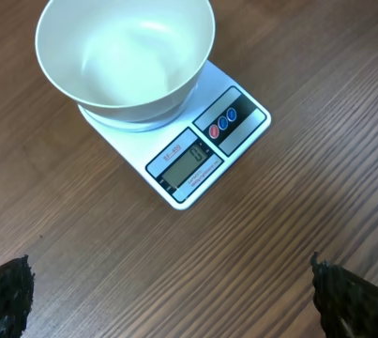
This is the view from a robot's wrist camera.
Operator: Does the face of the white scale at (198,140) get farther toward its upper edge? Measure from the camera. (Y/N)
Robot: Y
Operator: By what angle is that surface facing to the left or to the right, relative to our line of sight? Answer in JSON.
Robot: {"direction": "right", "degrees": 5}
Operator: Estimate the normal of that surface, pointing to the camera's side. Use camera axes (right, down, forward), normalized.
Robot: x=0.06, y=-0.24, z=-0.97
